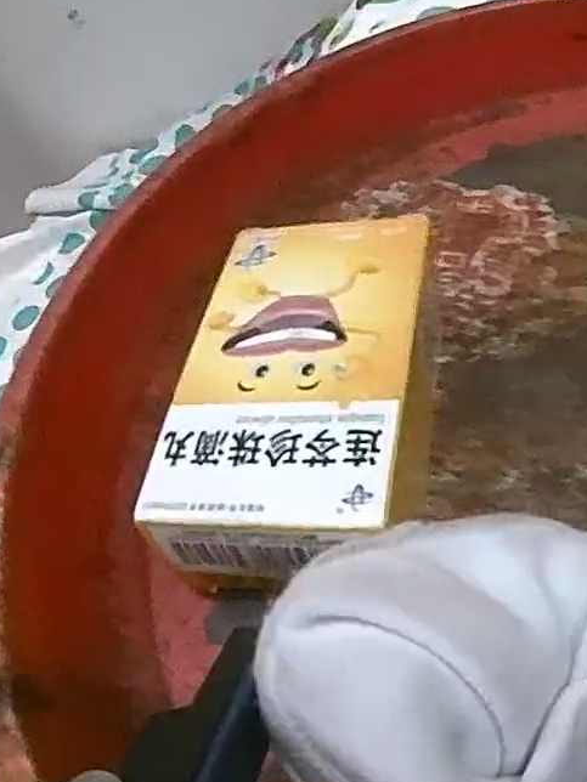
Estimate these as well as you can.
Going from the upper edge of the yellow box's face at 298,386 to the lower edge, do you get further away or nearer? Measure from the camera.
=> nearer
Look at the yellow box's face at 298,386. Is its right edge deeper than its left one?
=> nope
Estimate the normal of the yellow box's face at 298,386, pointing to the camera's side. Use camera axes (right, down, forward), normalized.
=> x=-0.25, y=-0.64, z=-0.72
